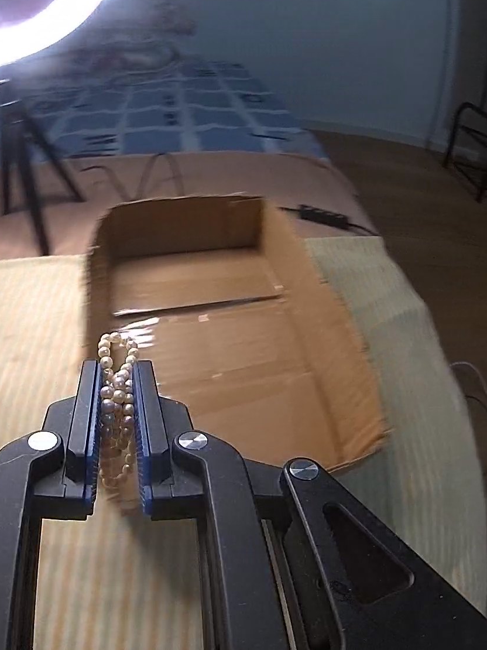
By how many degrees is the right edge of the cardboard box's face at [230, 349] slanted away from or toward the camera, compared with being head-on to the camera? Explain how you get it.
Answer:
Normal (right, down, forward): [0.15, -0.63, -0.76]
Result: 9° away from the camera
